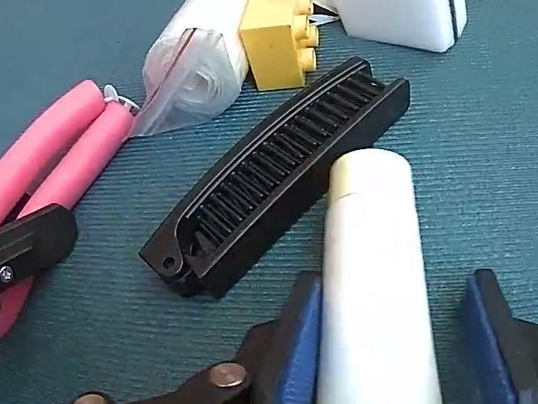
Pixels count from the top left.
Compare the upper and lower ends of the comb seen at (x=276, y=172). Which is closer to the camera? Lower.
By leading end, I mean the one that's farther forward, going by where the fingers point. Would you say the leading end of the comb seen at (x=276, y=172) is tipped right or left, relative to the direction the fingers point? Right.
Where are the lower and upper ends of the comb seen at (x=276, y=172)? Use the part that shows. (x=167, y=286) and (x=390, y=61)
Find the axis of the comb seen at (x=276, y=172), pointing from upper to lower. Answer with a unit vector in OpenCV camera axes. (-0.67, 0.69, -0.25)
